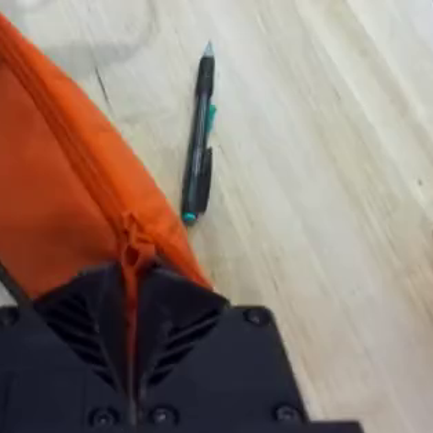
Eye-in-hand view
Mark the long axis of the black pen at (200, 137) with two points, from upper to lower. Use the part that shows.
(208, 43) and (193, 224)
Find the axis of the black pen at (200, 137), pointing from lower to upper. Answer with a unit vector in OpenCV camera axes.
[0.05, -0.87, 0.49]
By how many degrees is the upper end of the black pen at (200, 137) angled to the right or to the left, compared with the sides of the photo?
5° right
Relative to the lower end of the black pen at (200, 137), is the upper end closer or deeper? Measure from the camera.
deeper
